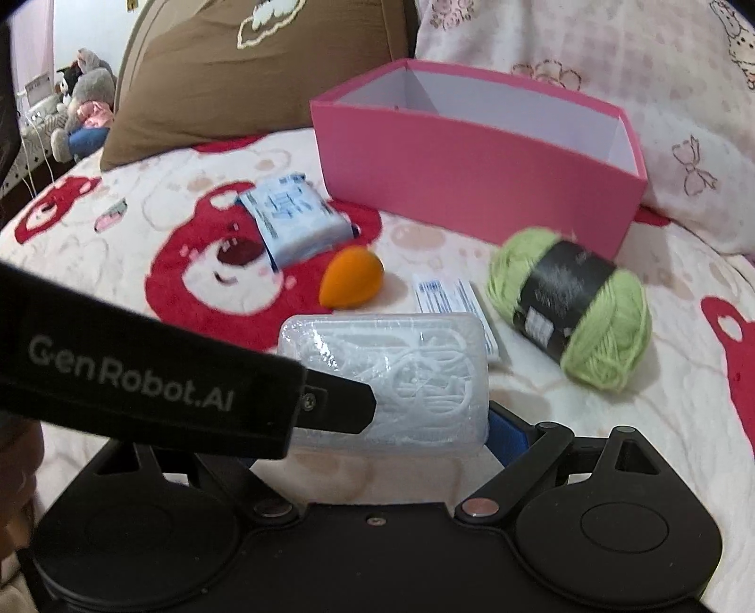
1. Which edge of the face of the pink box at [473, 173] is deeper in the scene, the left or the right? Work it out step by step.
Normal (right, down, forward): x=-0.47, y=0.72, z=-0.51
Result: left
